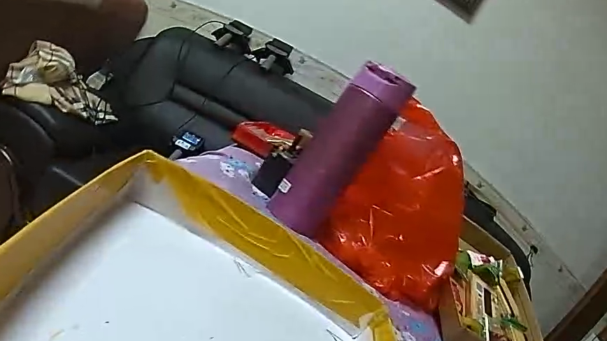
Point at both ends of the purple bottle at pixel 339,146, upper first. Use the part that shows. 388,67 and 288,227
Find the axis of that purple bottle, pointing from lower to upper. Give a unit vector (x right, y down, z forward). (0.52, -0.85, -0.06)
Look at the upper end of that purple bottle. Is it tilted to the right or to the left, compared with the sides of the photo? to the right
